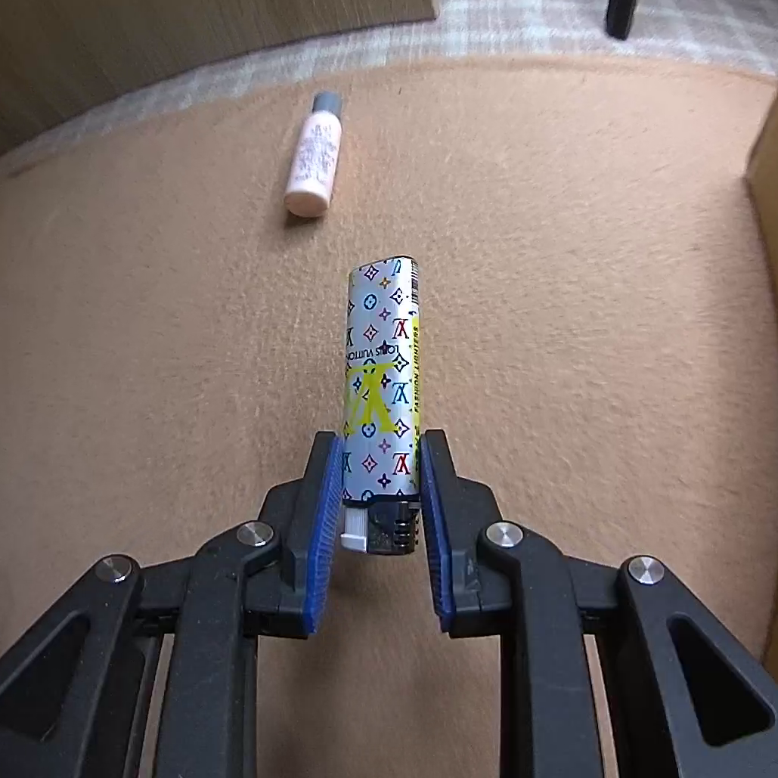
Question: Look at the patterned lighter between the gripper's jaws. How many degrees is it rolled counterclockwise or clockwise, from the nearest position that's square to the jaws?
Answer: 1° clockwise

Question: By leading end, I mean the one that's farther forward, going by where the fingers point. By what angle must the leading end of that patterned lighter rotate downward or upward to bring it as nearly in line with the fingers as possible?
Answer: Turn it 50° downward

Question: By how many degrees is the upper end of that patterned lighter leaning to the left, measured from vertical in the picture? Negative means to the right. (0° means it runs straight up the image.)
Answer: -1

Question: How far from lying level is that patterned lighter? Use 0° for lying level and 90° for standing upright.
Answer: 2°

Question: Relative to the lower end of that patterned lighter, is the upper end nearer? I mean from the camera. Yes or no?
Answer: No

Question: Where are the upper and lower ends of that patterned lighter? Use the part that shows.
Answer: <383, 255> and <377, 555>

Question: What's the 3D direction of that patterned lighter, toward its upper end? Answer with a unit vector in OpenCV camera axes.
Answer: x=0.01, y=-0.96, z=0.29

